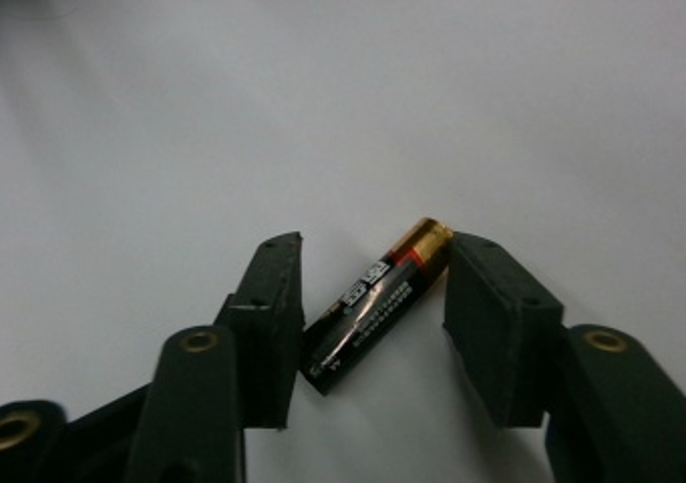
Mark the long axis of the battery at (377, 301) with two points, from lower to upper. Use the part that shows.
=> (307, 378) and (445, 226)
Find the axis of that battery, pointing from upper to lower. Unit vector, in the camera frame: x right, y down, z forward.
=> (-0.67, 0.66, -0.34)
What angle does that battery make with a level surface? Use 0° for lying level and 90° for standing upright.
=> 3°.
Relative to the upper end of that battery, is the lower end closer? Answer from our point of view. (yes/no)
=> Yes.
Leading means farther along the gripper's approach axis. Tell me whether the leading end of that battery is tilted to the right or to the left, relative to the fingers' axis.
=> To the right.
